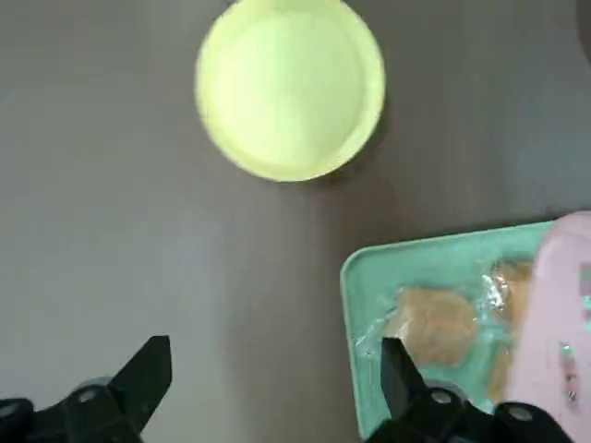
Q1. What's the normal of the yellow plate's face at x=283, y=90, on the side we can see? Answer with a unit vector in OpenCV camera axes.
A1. (0.01, 0.18, -0.98)

